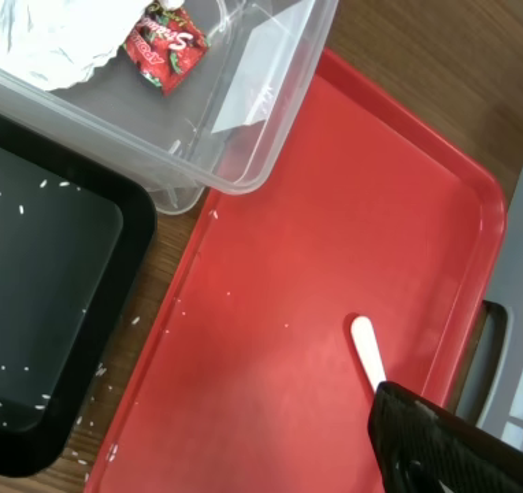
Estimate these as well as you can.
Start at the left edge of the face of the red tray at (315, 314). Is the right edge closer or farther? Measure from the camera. Farther
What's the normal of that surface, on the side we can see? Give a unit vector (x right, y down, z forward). [0.54, 0.03, -0.84]
